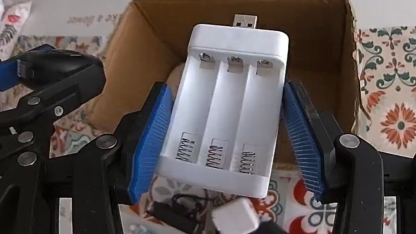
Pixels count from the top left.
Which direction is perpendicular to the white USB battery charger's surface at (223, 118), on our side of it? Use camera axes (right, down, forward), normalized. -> (-0.18, -0.16, -0.97)
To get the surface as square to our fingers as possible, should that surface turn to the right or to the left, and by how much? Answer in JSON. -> {"turn": "right", "degrees": 10}
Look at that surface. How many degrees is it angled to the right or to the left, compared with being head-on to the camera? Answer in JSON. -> {"direction": "left", "degrees": 8}
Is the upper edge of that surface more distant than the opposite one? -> Yes.
